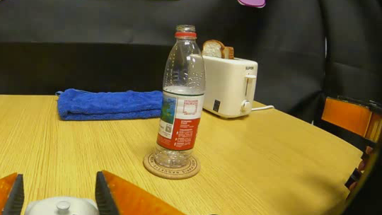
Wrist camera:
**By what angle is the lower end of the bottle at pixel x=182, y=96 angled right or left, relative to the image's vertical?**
6° left

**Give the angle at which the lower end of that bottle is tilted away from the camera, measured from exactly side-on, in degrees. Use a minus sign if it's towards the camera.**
11

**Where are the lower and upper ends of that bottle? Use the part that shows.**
x=170, y=168 and x=184, y=24

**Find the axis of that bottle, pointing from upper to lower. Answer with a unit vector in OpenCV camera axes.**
(-0.11, 0.97, 0.22)

